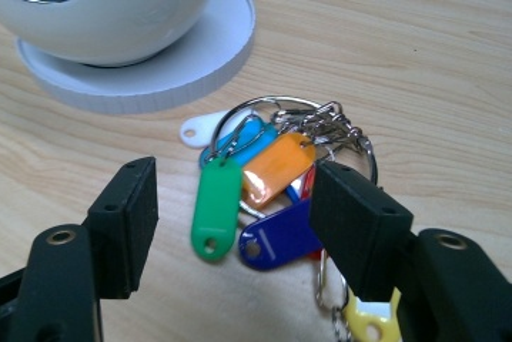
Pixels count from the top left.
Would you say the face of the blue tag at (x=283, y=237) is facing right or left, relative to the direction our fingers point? Left
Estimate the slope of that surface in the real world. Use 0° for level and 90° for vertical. 32°
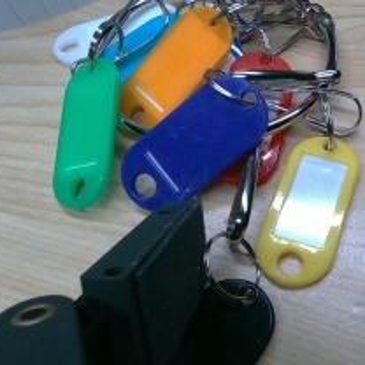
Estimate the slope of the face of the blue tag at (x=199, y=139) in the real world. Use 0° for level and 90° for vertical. 31°
